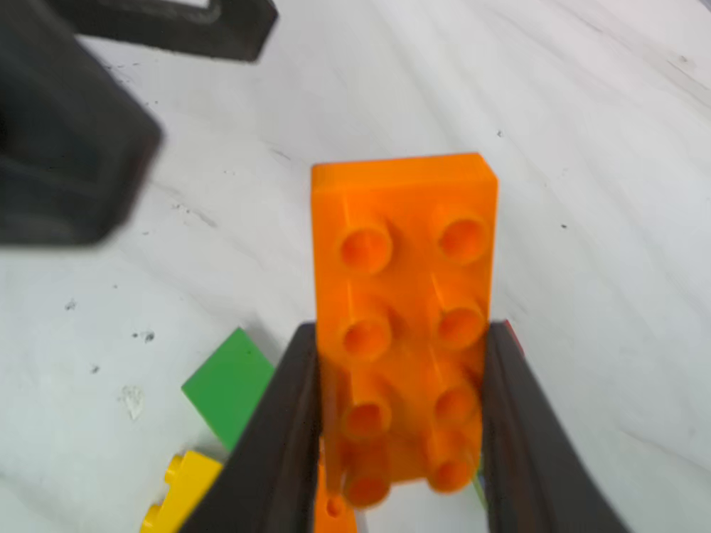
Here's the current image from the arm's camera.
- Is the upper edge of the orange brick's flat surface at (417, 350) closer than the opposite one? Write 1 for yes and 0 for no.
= 1
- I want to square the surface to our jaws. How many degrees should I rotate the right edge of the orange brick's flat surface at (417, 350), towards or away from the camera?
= turn it towards the camera by 7 degrees
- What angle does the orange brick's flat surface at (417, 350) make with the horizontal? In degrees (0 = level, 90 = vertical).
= 43 degrees
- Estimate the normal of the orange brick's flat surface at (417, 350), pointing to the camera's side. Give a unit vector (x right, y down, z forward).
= x=0.03, y=0.48, z=-0.88
